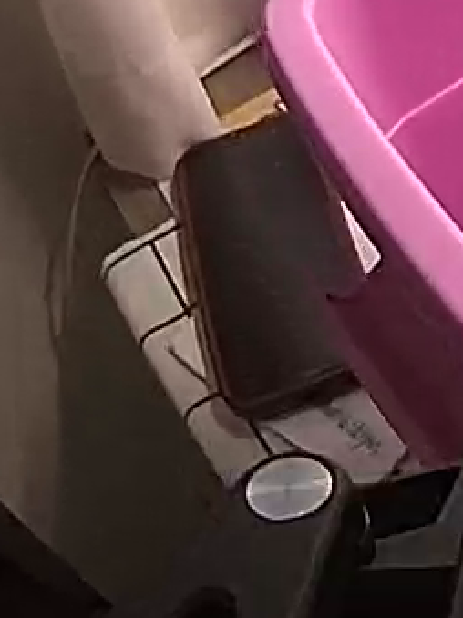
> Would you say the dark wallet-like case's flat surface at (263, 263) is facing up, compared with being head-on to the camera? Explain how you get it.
Normal (right, down, forward): x=-0.36, y=-0.58, z=-0.73
Result: Yes
